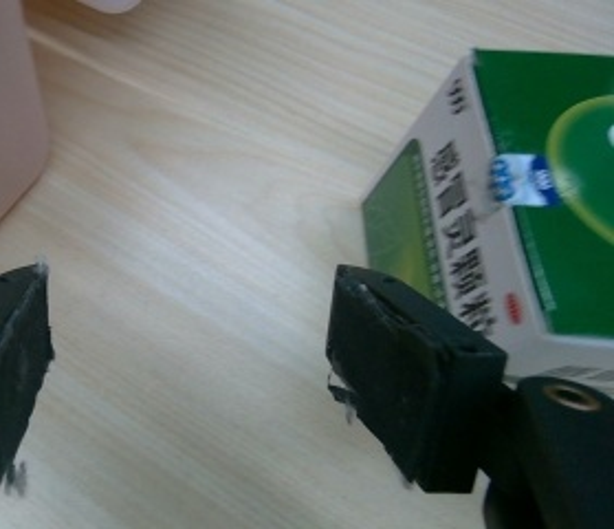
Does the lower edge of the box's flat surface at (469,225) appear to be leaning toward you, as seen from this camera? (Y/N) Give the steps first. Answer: Normal (right, down, forward): [-0.94, -0.10, -0.33]
Result: Y
